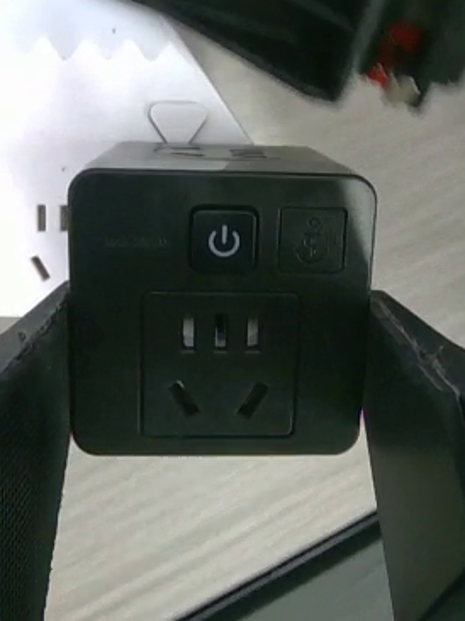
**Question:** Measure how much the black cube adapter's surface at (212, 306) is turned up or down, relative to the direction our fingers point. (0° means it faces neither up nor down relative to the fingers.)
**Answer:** Up by 39 degrees

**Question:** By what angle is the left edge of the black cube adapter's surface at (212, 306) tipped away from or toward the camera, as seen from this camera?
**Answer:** Toward by 1 degree

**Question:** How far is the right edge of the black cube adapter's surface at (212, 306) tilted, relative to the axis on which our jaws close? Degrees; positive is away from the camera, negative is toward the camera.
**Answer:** 2

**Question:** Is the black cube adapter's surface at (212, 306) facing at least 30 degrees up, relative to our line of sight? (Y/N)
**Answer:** N

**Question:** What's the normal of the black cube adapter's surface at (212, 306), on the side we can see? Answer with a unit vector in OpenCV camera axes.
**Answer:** [0.04, 0.33, -0.94]

